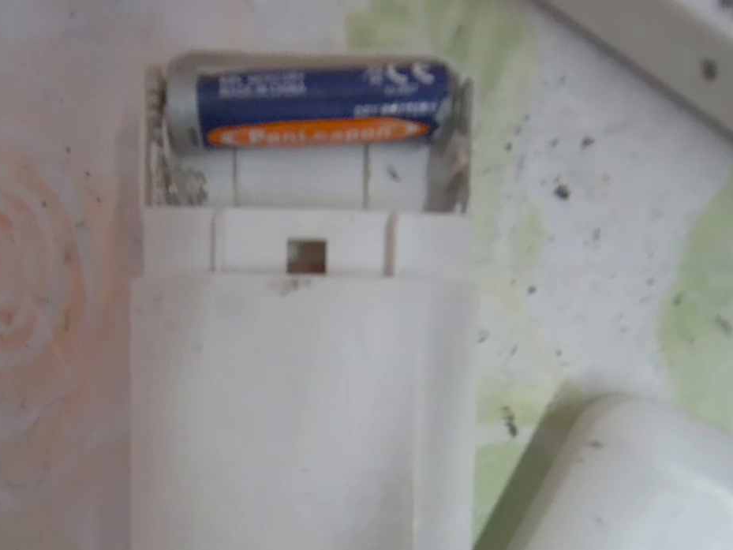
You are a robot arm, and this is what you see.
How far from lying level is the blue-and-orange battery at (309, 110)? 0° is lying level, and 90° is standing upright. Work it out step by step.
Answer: Ends: left (164, 111); right (455, 109)
Axis, right to left (right, down, forward): [-1.00, -0.02, -0.09]
Up: [-0.09, -0.18, -0.98]
Result: 10 degrees
